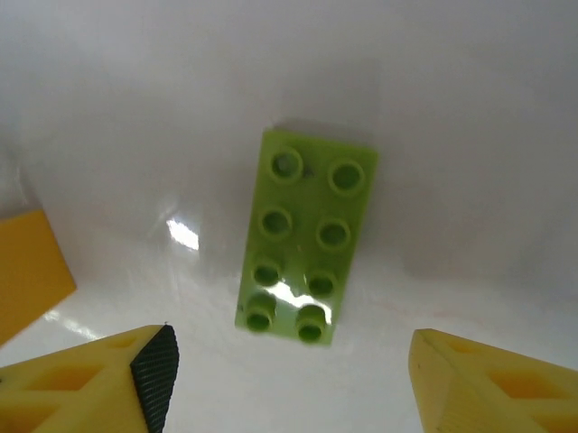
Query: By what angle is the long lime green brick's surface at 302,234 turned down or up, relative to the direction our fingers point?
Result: 11 deg up
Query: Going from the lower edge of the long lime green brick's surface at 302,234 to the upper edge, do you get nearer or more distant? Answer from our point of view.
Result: nearer
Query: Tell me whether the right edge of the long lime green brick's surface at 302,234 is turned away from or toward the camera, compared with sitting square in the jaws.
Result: toward
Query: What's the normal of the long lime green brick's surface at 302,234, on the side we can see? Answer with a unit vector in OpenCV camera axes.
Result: x=-0.17, y=0.26, z=-0.95
